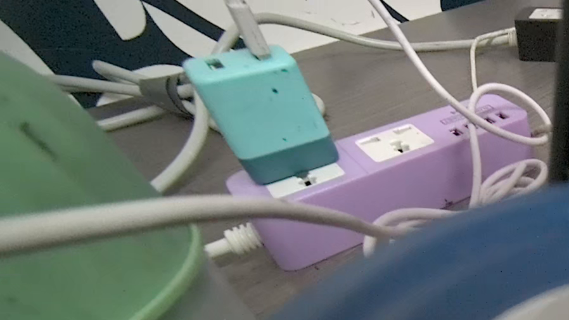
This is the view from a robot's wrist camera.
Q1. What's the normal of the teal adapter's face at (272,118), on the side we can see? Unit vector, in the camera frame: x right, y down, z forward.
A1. x=0.19, y=0.31, z=-0.93

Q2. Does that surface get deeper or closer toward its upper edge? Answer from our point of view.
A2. Closer.

